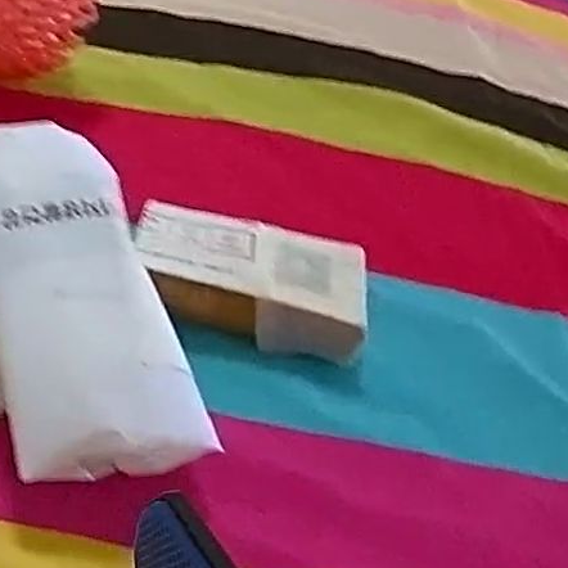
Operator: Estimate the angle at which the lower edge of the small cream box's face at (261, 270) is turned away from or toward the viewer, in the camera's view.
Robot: Toward by 46°
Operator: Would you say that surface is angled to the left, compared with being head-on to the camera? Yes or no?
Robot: No
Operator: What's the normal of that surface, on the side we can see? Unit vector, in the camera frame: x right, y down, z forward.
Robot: (0.24, -0.69, -0.69)
